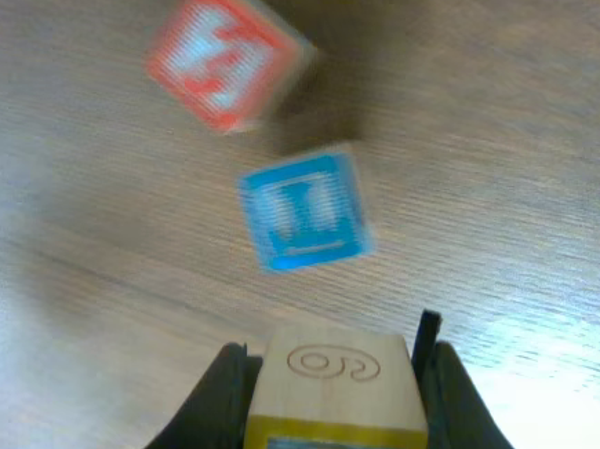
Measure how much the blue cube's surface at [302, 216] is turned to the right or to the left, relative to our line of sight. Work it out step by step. Normal (right, down, forward): x=-0.27, y=0.29, z=-0.92
Result: Left by 16 degrees
